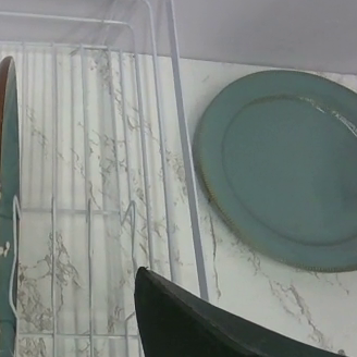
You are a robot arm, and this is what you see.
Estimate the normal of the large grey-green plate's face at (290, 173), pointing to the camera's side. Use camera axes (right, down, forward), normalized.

(0.39, -0.44, -0.81)

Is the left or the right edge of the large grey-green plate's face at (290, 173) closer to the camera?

left

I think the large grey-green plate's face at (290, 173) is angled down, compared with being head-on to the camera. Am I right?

no

